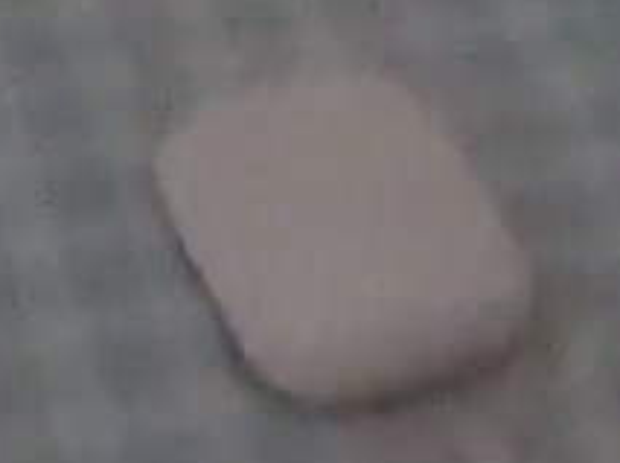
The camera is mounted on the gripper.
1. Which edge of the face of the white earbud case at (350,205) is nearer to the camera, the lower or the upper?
Lower
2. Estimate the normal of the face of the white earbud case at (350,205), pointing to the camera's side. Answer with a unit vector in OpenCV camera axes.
(-0.01, -0.76, -0.65)
